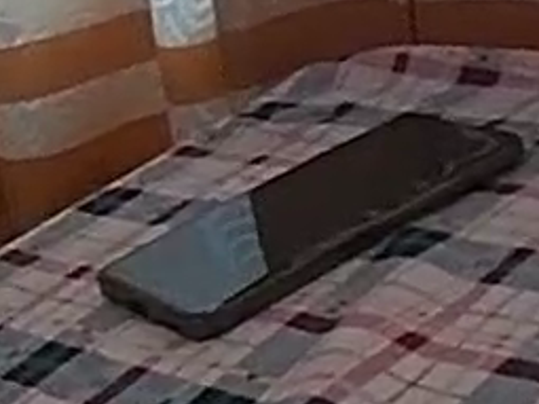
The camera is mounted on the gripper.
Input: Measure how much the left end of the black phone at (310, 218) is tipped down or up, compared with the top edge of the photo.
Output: 28 degrees down.
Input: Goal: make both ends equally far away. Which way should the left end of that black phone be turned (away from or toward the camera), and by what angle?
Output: Turn it 31 degrees away from the camera.
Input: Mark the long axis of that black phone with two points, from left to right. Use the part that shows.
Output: (115, 325) and (511, 116)
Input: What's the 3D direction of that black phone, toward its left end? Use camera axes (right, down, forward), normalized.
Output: [-0.79, 0.37, -0.48]
